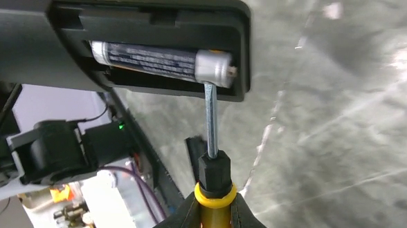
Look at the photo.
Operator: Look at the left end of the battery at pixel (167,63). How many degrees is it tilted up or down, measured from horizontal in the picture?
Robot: up by 9 deg
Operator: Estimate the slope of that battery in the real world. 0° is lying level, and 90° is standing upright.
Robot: 43 deg
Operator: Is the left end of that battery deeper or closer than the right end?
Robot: deeper
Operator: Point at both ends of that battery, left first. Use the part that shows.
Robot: (91,51) and (236,73)
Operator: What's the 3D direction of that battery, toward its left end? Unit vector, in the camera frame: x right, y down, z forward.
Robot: x=-0.96, y=-0.16, z=0.24
